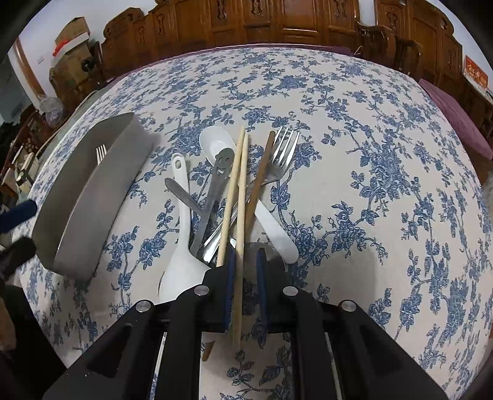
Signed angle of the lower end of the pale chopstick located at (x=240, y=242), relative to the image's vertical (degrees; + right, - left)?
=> -2
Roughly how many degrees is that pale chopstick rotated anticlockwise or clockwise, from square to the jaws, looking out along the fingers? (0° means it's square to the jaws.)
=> Clockwise by 2°
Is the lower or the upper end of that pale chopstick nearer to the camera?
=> Lower
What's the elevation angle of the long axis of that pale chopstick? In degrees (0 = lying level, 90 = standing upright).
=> 1°
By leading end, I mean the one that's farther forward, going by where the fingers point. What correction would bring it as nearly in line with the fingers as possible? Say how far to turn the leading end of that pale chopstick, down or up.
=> Turn it down by 46°
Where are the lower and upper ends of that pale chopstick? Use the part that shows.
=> (x=236, y=350) and (x=245, y=133)
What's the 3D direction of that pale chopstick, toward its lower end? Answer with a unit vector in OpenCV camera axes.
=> [-0.03, 0.85, -0.52]
